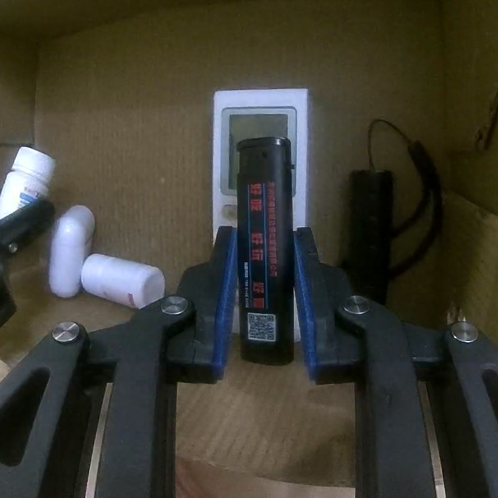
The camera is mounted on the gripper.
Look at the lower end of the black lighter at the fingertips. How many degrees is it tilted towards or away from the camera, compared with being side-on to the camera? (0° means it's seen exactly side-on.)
away by 4 degrees
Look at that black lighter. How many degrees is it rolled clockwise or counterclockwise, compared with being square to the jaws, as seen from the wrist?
counterclockwise by 2 degrees
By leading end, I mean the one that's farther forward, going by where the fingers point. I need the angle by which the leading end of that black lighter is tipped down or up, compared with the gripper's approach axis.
up by 62 degrees
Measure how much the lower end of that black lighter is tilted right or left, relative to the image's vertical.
right by 1 degree
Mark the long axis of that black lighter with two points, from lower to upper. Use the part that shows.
column 268, row 364 and column 263, row 137
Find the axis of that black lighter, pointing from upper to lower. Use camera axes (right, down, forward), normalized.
[0.02, 1.00, 0.05]
